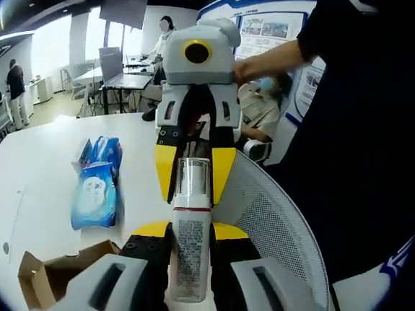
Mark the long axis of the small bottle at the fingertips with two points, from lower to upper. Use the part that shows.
(186, 302) and (193, 158)

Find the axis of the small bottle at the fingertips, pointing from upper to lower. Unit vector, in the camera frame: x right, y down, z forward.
x=0.01, y=0.90, z=-0.44

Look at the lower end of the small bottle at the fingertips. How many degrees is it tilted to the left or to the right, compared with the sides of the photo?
3 degrees left.

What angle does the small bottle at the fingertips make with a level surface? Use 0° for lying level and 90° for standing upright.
24 degrees.

